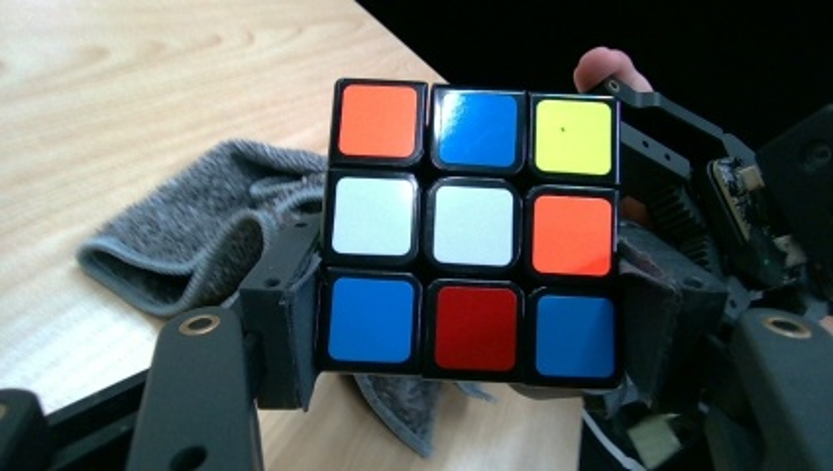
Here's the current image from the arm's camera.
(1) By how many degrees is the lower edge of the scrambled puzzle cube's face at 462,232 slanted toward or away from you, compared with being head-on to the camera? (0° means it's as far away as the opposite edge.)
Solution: 4 deg toward me
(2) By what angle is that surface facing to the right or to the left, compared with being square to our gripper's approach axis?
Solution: 3 deg to the left
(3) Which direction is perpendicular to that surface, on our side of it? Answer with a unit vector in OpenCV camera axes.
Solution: (-0.05, -0.07, -1.00)
